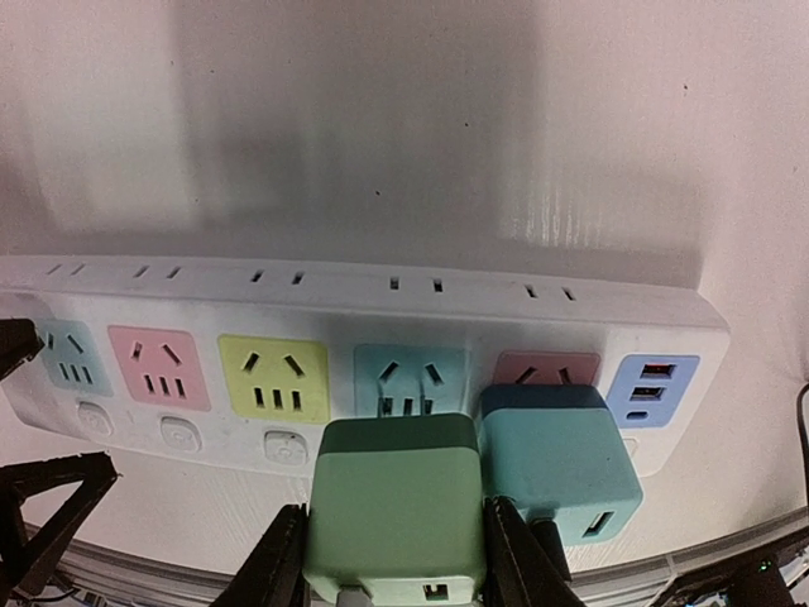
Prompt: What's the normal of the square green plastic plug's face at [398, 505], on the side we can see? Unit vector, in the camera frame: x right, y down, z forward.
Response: (-0.05, -0.74, -0.67)

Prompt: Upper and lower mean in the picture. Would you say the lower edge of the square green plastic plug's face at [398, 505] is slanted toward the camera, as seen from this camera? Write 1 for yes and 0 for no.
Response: 1

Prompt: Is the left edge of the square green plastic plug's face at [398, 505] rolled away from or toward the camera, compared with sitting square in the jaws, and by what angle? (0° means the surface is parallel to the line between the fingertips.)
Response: Away by 3°.

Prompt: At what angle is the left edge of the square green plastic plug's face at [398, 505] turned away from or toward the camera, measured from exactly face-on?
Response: Away by 4°.

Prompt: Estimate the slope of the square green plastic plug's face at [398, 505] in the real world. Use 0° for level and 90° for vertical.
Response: 78°.

